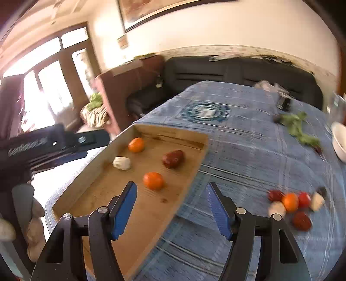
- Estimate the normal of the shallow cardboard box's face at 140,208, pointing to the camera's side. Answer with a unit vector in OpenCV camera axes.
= (-0.15, -0.77, -0.62)
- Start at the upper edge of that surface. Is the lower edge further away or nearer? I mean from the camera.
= Nearer.
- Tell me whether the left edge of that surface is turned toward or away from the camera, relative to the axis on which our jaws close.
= Away from the camera.
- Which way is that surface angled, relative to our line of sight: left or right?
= Left.
